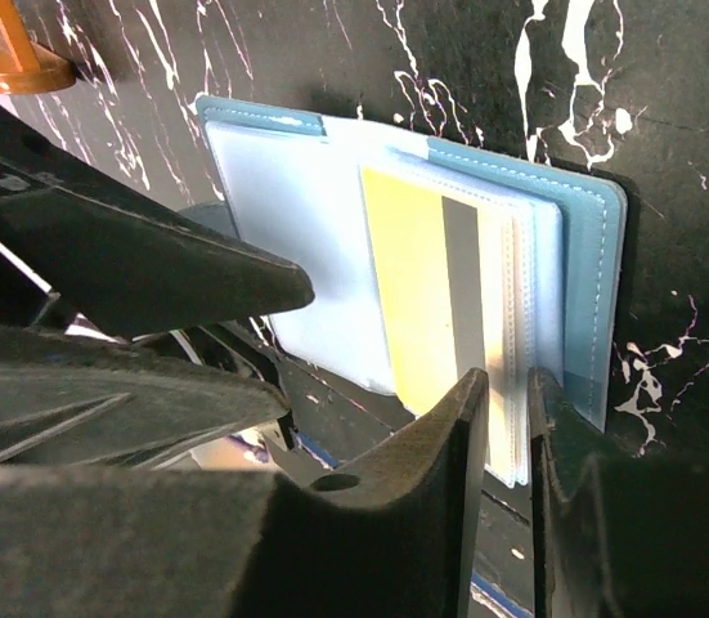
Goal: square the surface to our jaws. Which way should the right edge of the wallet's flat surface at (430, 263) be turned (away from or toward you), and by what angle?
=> turn it 40 degrees away from me
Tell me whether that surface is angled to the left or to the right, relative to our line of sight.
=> left
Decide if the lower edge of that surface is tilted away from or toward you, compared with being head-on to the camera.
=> away
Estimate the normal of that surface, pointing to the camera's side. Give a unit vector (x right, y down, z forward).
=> x=-0.80, y=0.41, z=-0.44
